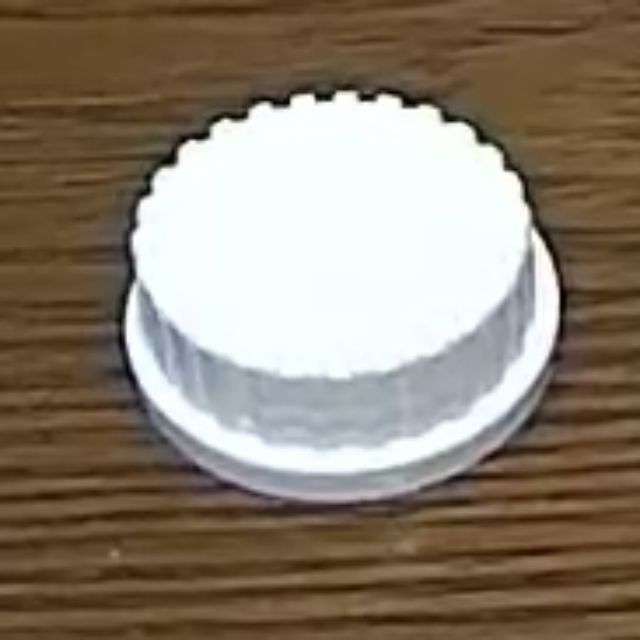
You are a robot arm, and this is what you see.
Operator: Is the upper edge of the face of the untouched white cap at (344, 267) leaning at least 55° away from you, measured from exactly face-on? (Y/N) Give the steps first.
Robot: Normal (right, down, forward): (-0.11, -0.61, -0.78)
Result: N
